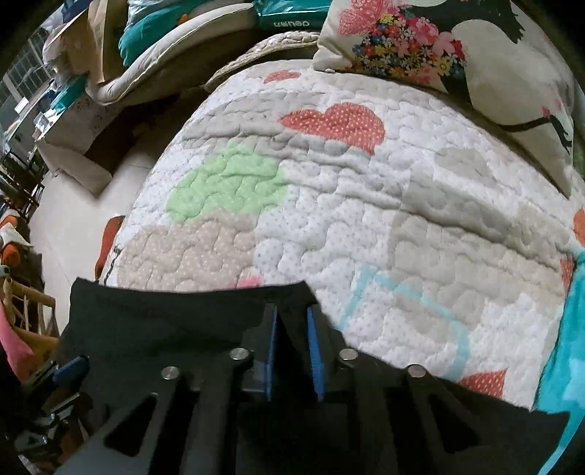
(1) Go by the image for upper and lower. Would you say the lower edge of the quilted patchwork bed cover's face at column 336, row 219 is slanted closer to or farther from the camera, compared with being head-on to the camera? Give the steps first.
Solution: Normal (right, down, forward): [-0.13, -0.35, -0.93]
Result: Closer.
